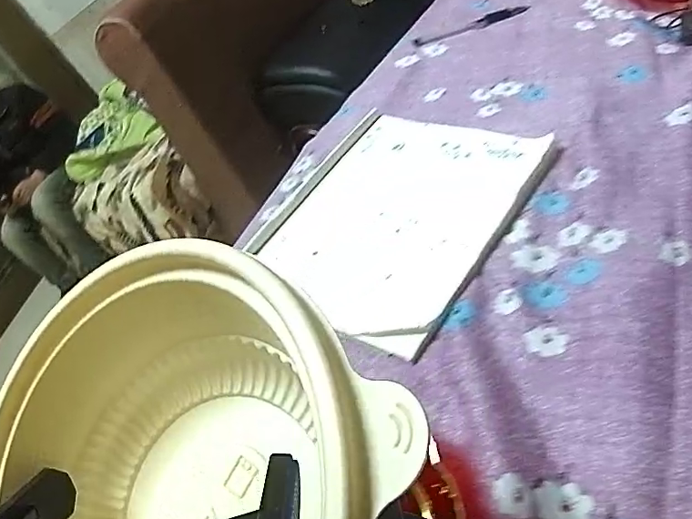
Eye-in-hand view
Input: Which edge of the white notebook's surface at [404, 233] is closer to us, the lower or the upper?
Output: Lower
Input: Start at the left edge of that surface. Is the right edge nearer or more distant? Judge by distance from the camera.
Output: Nearer
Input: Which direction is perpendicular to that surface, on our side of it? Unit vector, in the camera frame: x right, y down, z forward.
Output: (-0.42, -0.65, -0.64)
